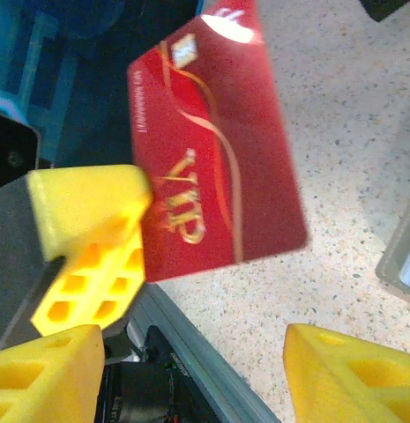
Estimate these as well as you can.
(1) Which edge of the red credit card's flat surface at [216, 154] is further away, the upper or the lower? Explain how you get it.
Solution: Normal (right, down, forward): [-0.63, -0.15, -0.76]
Result: Upper
